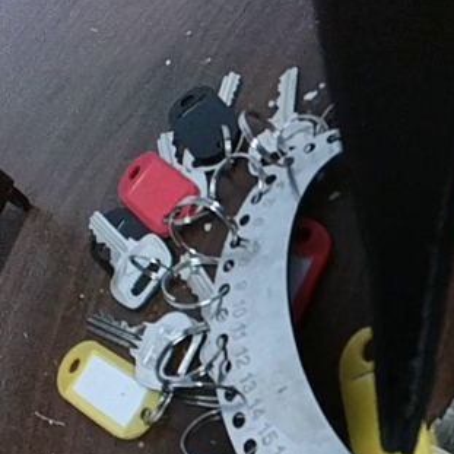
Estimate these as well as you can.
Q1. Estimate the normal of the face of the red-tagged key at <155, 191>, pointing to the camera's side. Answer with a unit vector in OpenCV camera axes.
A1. x=-0.39, y=-0.46, z=-0.80

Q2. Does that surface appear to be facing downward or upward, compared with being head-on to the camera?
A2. Up.

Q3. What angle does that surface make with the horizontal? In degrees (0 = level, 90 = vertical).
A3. 5°.

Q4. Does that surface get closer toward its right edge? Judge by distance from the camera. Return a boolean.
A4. True

